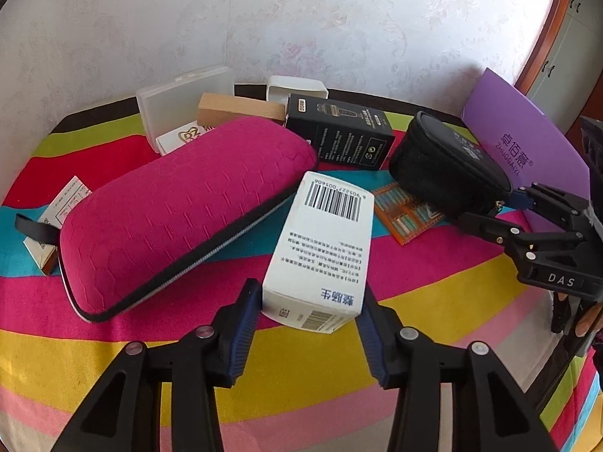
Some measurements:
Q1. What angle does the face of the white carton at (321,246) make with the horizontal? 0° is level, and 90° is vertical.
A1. 3°

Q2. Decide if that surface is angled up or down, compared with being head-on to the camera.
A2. up

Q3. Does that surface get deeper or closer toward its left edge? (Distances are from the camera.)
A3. closer

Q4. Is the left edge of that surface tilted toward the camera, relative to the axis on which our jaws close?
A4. yes

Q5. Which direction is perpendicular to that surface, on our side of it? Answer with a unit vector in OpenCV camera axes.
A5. x=0.15, y=-0.53, z=-0.84

